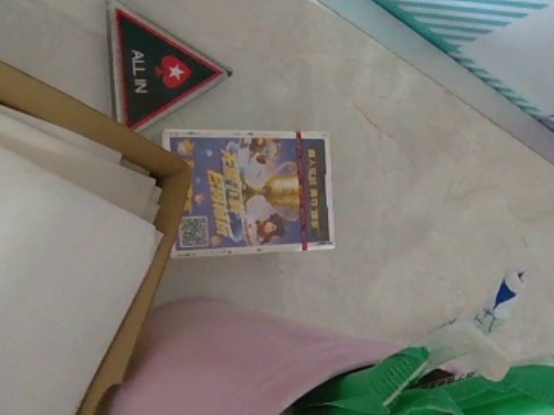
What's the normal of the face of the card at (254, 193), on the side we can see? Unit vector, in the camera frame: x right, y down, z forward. x=0.43, y=-0.07, z=-0.90
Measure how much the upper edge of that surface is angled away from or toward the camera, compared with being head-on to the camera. Away by 6 deg.
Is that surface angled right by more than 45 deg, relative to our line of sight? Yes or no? No.
